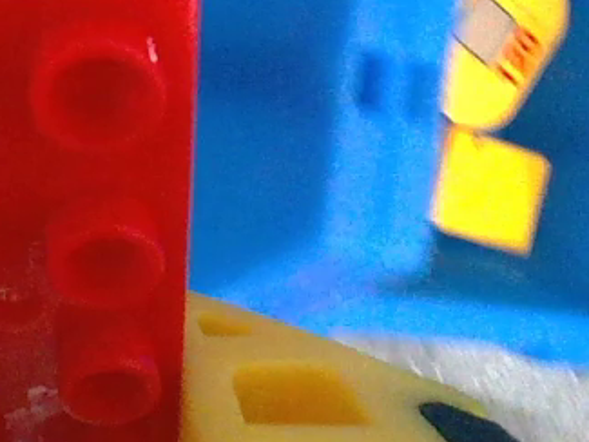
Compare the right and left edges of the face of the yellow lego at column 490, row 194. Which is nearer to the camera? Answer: left
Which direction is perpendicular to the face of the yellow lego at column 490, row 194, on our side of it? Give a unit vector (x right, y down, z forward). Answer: [0.54, 0.19, -0.82]
